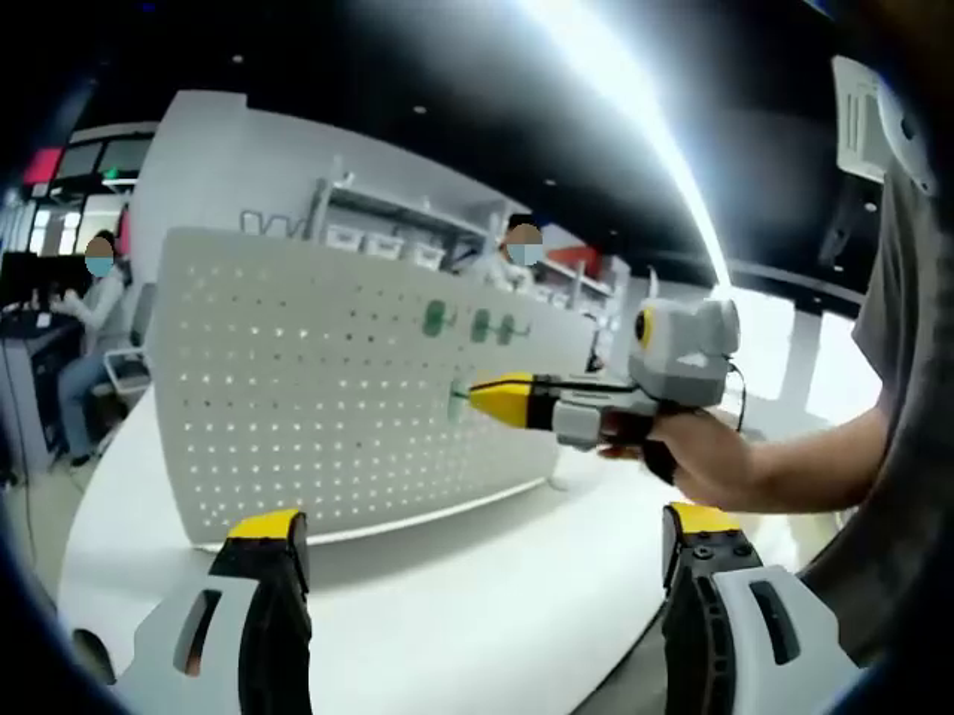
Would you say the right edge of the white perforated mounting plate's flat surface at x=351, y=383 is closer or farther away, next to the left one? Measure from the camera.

farther away

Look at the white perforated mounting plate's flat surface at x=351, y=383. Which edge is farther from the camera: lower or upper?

the lower edge

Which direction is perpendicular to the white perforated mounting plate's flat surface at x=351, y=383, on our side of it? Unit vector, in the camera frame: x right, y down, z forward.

x=0.64, y=0.24, z=-0.73

